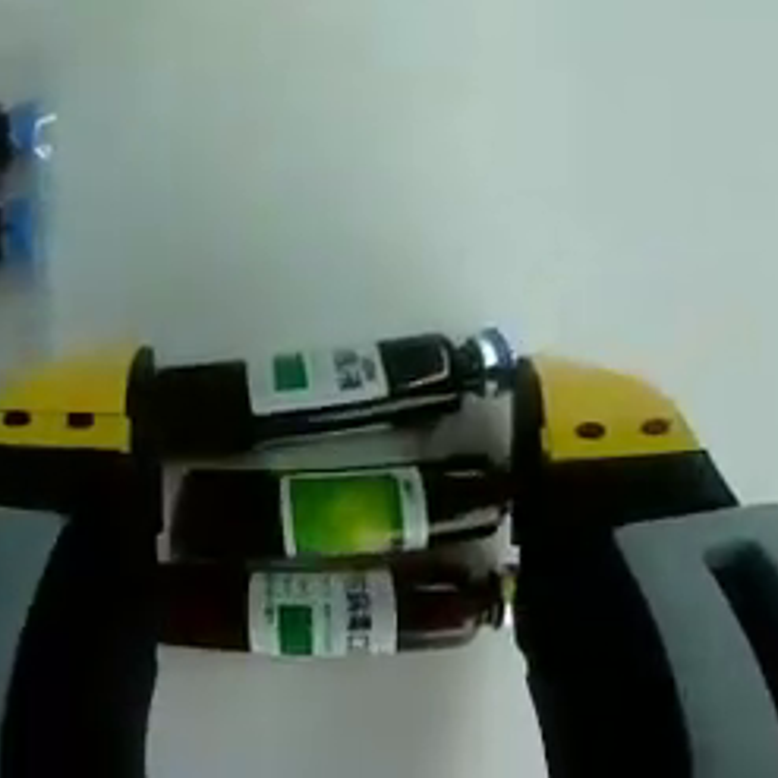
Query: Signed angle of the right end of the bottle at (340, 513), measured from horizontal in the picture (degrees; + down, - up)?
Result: -3
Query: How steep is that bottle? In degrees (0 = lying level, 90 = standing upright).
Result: 2 degrees
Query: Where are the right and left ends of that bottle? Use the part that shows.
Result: (509, 494) and (170, 514)
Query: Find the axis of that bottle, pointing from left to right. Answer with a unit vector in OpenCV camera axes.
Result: (0.98, -0.07, 0.17)
